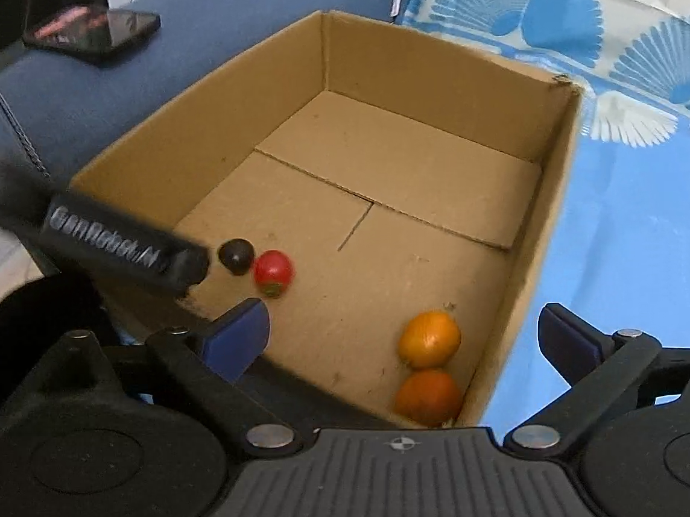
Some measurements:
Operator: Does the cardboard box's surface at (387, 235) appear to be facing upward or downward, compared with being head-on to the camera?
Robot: upward
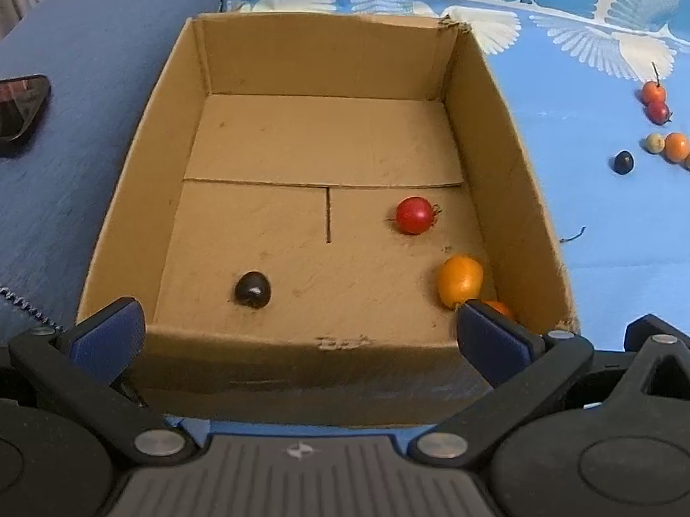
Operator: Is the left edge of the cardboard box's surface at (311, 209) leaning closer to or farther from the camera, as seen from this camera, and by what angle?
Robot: 1° closer to the camera
